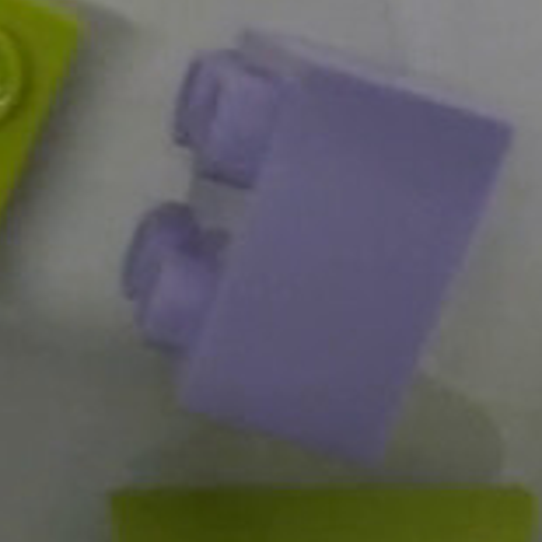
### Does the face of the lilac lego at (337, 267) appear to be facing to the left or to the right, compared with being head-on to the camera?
right

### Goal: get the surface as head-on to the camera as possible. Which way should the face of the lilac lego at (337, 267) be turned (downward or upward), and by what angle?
turn it up by 16°

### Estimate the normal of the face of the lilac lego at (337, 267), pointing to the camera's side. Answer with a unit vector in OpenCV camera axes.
[0.18, 0.27, -0.95]

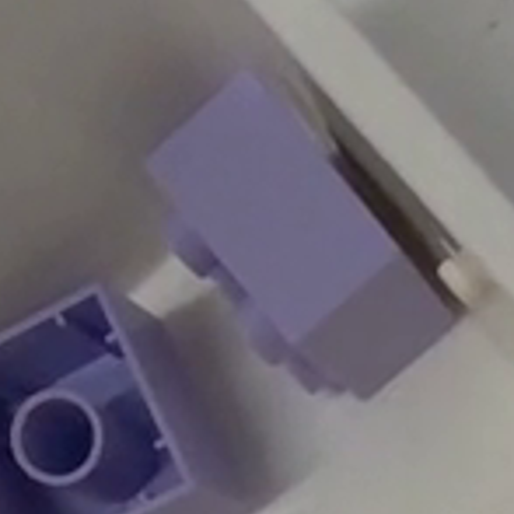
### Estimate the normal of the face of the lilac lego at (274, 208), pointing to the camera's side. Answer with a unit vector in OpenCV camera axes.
[-0.32, -0.24, -0.92]

